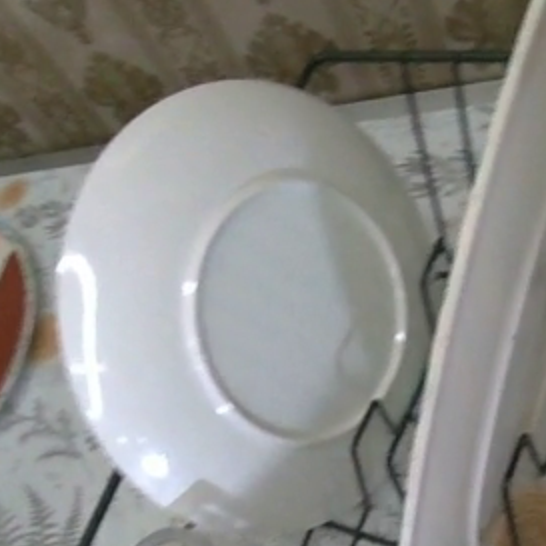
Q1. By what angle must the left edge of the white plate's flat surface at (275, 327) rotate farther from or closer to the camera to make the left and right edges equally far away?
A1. Turn it 32 deg farther from the camera

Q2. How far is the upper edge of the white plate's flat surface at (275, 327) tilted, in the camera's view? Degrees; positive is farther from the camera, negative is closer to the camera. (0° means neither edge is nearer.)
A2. 4

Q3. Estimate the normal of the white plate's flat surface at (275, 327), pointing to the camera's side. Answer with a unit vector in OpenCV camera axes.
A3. [0.52, -0.12, -0.84]

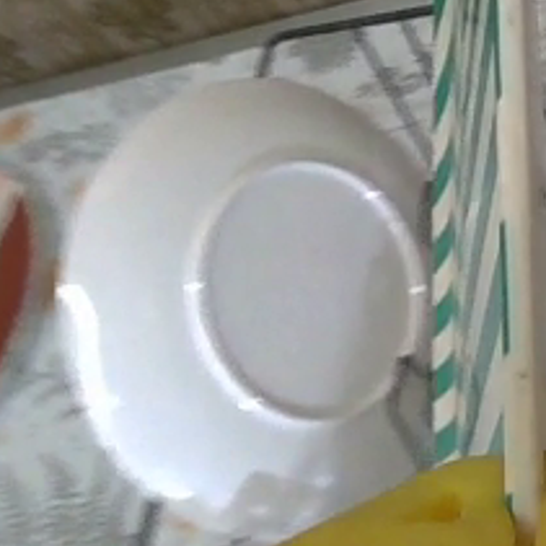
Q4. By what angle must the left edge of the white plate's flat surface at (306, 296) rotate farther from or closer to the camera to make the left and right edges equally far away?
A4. Turn it 27 deg farther from the camera

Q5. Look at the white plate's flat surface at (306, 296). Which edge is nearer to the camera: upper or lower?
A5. Lower

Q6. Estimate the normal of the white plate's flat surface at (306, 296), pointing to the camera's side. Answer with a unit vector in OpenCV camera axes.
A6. [0.42, -0.15, -0.90]

